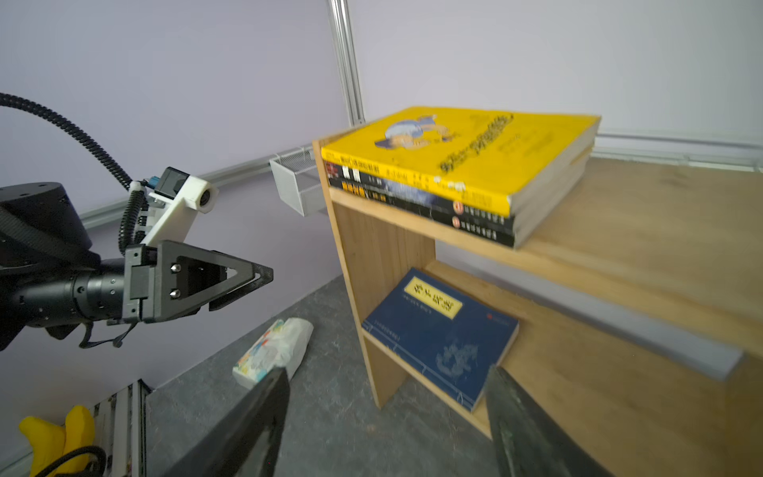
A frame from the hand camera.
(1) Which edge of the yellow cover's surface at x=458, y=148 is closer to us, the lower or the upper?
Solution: Lower.
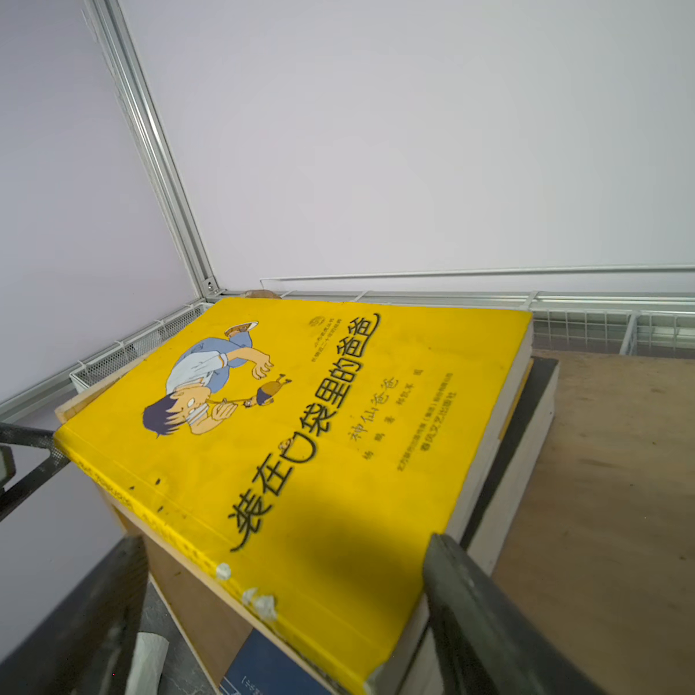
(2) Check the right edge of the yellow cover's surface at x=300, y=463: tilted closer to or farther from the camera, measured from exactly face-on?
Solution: Closer.
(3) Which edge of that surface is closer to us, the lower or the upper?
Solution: Lower.
